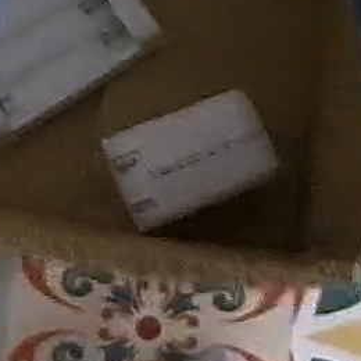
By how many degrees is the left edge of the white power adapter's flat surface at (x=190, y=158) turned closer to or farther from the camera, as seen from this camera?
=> Closer by 1 degree
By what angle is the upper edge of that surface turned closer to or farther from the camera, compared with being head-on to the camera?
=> Farther by 5 degrees
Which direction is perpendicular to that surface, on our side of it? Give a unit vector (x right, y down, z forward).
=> (0.01, -0.06, -1.00)
